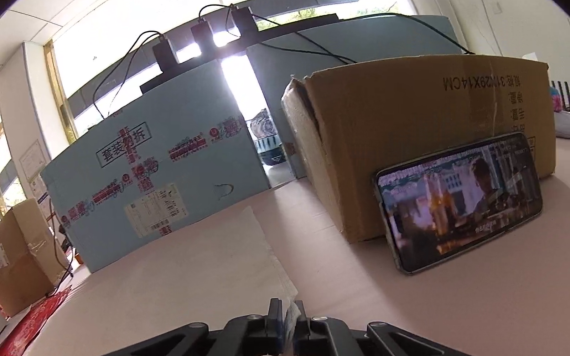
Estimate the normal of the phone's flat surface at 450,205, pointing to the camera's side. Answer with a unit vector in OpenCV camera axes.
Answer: x=-0.11, y=-0.11, z=-0.99
